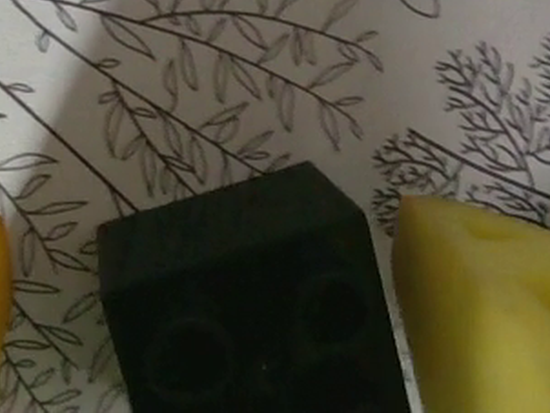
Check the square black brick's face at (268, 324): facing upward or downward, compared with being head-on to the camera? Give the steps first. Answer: Normal (right, down, forward): (0.25, 0.29, -0.92)
Result: down
